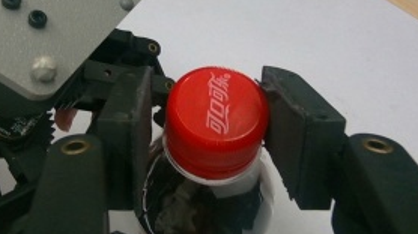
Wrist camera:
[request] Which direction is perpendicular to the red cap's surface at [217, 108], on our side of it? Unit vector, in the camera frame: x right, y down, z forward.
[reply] (0.14, -0.51, -0.85)
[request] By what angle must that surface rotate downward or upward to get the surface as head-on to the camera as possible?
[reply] Turn it 33 deg down
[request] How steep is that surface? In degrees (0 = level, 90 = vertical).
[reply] 4 deg
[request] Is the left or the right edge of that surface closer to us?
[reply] Left
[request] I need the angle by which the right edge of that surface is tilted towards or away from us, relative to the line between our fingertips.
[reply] 3 deg away
